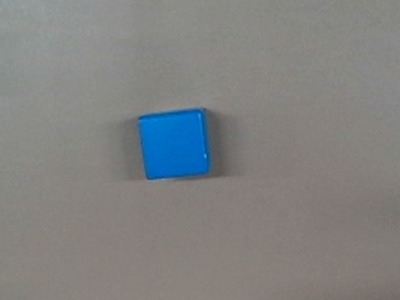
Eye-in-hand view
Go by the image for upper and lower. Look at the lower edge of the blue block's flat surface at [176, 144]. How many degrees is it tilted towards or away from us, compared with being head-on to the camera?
7° away from us.

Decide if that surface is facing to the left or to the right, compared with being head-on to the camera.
To the left.

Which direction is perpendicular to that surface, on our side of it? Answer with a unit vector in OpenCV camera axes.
(-0.12, 0.12, -0.99)

